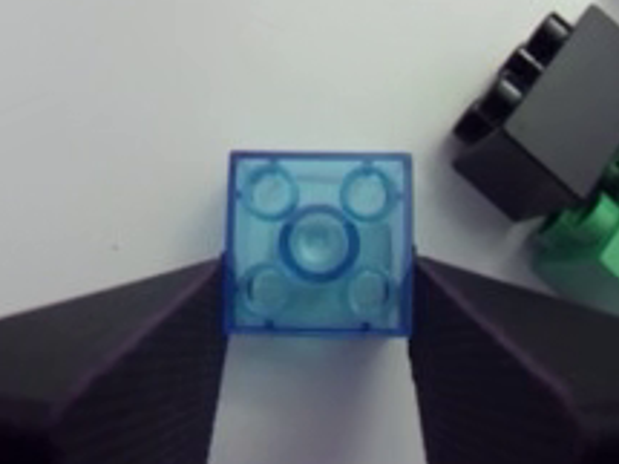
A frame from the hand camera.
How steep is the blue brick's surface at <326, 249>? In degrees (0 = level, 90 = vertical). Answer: 6 deg
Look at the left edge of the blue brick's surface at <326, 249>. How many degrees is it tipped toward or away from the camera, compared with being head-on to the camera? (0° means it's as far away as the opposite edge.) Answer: Away by 1 deg
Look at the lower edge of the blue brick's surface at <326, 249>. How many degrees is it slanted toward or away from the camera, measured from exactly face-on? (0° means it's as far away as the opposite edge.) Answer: Toward by 1 deg
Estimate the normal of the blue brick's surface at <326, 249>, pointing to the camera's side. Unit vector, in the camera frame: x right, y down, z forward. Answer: x=-0.05, y=-0.04, z=-1.00
